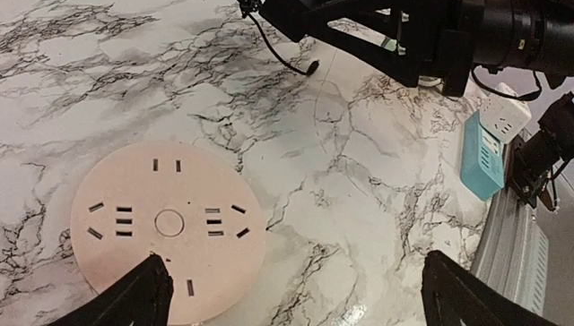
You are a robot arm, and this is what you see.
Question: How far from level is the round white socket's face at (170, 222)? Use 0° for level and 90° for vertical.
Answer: 0°.

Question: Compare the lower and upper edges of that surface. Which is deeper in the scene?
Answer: Upper.

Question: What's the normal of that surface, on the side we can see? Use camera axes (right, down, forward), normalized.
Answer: [0.38, -0.54, -0.75]

